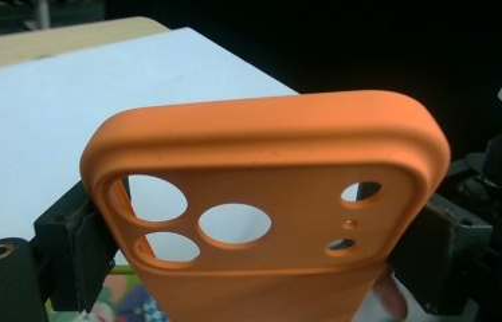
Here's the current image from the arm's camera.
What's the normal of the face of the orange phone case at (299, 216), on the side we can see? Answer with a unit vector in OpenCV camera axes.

(0.04, 0.66, -0.75)

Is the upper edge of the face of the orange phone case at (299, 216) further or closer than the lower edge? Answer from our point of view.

closer

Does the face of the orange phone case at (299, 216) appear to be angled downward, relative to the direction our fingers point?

yes

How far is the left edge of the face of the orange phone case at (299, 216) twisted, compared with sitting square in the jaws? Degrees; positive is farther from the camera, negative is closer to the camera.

2

